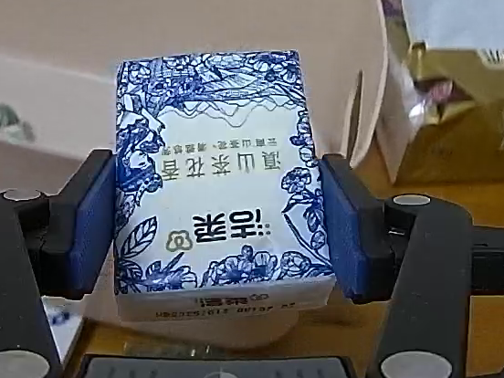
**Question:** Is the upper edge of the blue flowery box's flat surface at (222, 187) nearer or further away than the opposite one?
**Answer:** further away

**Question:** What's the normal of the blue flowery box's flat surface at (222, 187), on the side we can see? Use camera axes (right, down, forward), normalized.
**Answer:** x=0.01, y=-0.40, z=-0.92

